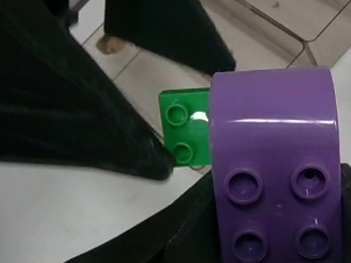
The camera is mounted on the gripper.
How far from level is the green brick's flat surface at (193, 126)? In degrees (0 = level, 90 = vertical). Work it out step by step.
Normal (right, down, forward): x=-0.25, y=0.32, z=-0.91
Up: x=-0.50, y=-0.38, z=-0.78
Result: 44°
